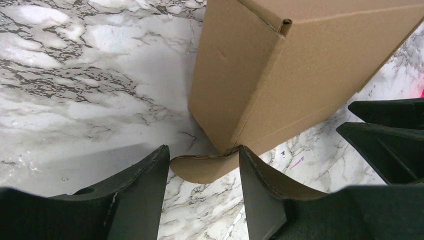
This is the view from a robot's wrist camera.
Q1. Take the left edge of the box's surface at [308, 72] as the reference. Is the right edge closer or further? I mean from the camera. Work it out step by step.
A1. Normal (right, down, forward): [0.55, 0.69, -0.47]
Result: further

